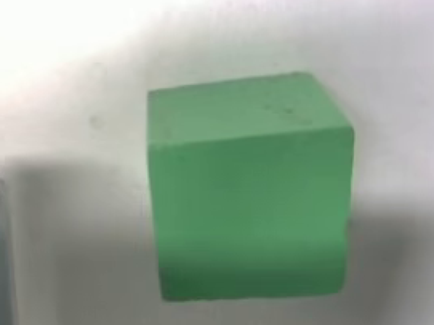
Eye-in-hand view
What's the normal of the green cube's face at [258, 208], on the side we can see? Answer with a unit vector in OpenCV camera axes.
x=0.10, y=0.35, z=-0.93
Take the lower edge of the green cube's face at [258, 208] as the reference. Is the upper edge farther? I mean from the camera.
No.
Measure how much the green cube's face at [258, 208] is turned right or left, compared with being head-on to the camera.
10° right.
